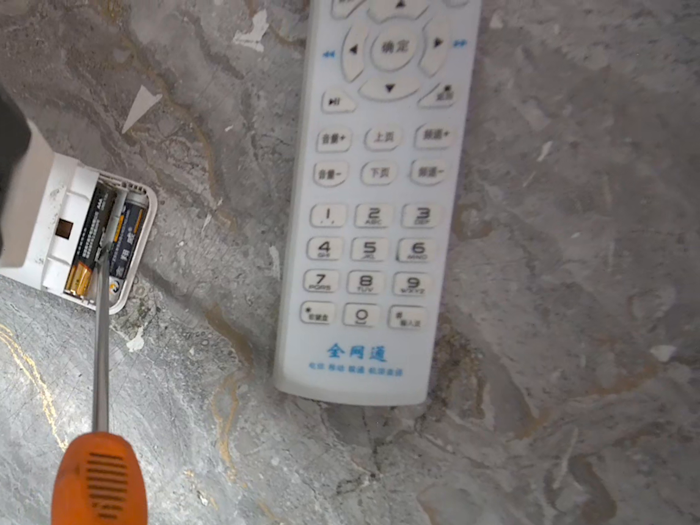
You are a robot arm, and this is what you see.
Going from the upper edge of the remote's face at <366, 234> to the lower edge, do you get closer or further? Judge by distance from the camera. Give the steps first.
Normal (right, down, forward): [0.31, -0.10, -0.95]
Result: Closer
